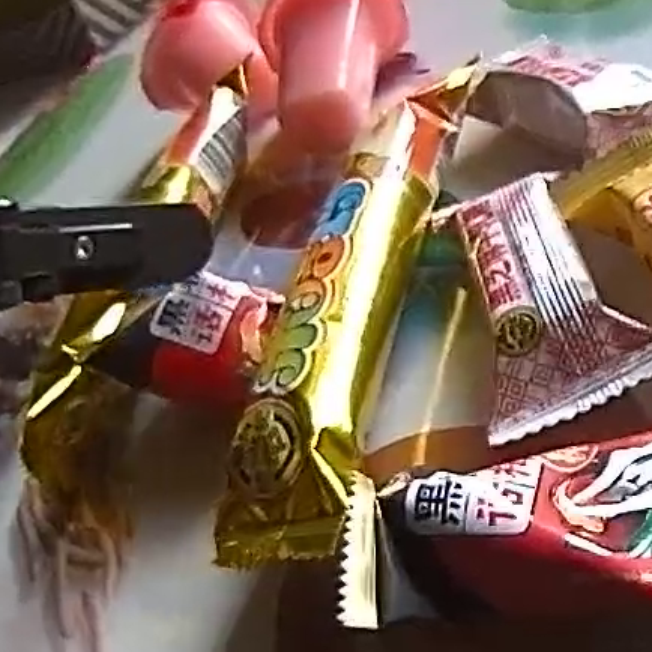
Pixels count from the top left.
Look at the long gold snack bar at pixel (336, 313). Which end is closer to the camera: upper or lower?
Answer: lower
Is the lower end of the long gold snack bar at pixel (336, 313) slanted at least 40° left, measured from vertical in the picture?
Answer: no
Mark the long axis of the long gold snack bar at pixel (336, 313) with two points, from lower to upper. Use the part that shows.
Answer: (257, 577) and (448, 61)
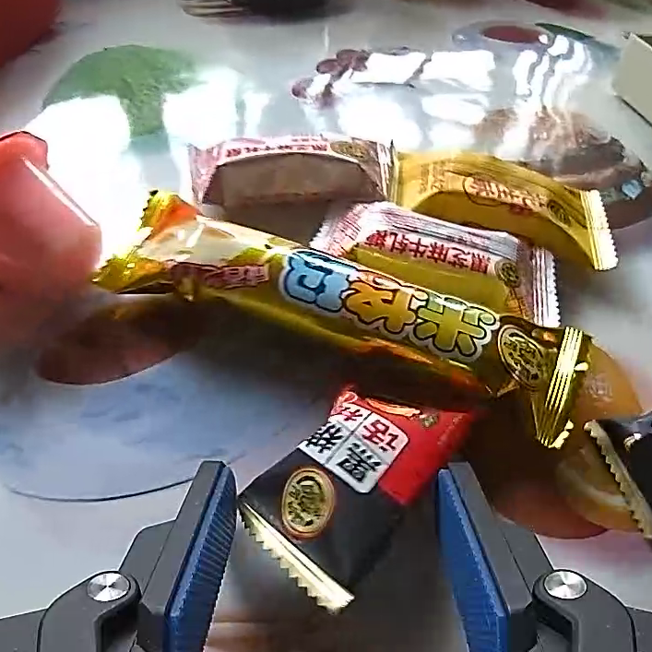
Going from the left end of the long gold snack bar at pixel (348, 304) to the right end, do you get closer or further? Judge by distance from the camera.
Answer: closer
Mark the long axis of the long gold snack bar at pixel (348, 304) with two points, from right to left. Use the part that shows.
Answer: (584, 387) and (110, 226)
